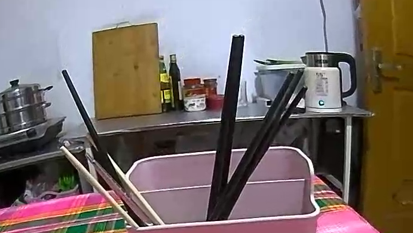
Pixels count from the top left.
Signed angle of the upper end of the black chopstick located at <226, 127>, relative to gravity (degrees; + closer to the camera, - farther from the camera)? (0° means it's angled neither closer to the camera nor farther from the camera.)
-1

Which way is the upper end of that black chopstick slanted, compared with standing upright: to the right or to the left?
right

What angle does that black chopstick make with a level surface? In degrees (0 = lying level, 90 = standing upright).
78°

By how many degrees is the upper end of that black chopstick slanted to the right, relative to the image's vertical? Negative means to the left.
8

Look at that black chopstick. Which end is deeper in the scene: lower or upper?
lower

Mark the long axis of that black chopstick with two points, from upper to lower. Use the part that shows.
<239, 34> and <213, 220>

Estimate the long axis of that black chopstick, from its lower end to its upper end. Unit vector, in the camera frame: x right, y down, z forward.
x=0.12, y=-0.98, z=-0.15

